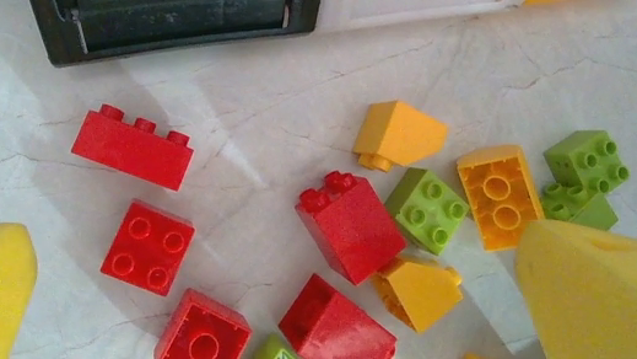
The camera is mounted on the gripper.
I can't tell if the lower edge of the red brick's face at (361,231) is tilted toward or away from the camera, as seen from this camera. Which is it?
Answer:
away from the camera
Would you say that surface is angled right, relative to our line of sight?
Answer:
yes
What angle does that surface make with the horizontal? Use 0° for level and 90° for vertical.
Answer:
2 degrees
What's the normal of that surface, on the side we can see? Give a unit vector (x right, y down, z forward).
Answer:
[0.31, 0.08, -0.95]
